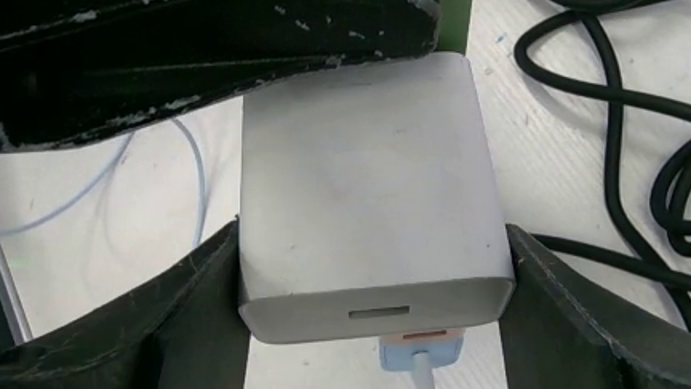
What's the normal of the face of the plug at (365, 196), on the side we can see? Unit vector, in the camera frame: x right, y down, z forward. x=-0.09, y=-0.42, z=-0.90
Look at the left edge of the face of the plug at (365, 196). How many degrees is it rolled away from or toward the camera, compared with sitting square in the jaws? 2° away
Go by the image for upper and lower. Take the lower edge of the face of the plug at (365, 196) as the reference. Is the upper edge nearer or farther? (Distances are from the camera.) Farther
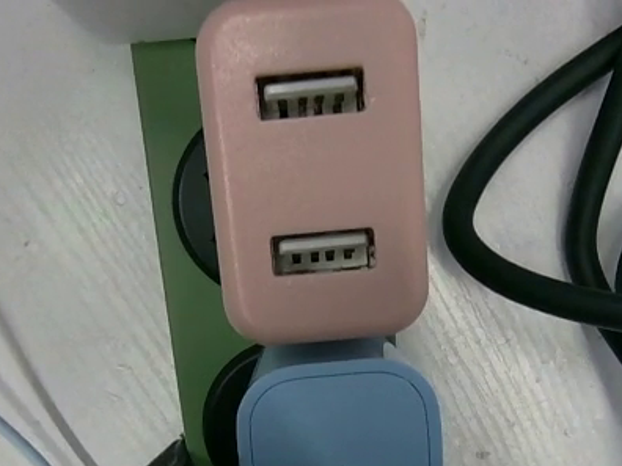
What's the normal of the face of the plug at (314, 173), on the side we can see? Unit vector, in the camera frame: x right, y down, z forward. x=-0.02, y=0.03, z=-1.00
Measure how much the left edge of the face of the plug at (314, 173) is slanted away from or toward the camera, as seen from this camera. 1° away
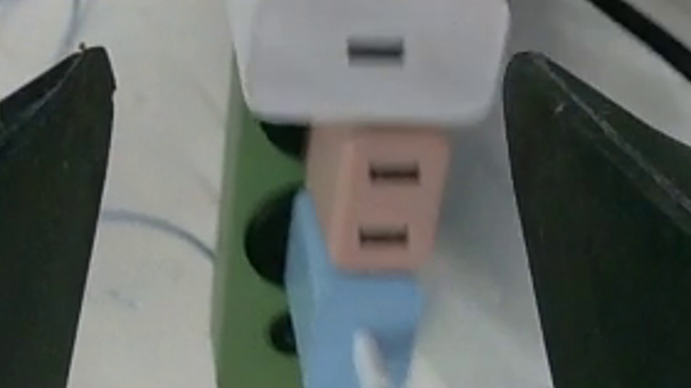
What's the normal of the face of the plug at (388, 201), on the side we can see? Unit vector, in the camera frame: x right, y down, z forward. x=0.13, y=0.60, z=-0.79
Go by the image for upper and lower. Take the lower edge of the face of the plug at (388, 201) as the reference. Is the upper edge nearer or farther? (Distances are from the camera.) Nearer
